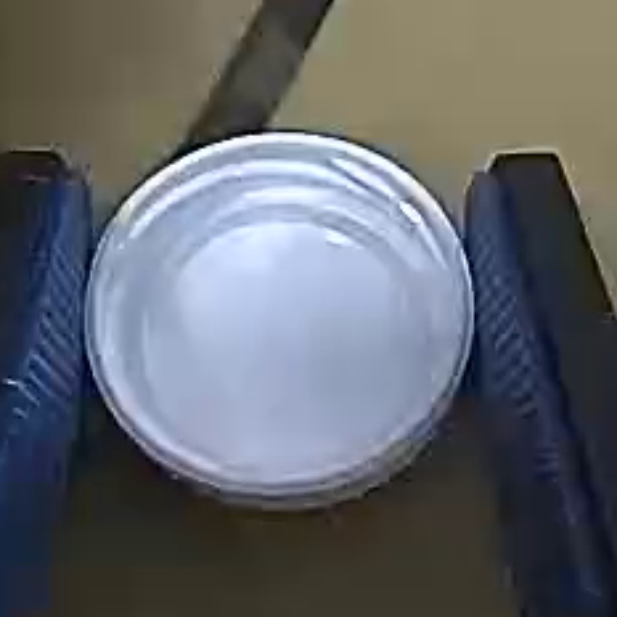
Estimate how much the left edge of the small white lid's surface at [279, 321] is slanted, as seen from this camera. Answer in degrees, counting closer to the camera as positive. -2
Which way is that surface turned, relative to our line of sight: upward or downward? up
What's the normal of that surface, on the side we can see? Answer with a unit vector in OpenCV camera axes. [-0.02, -0.27, -0.96]
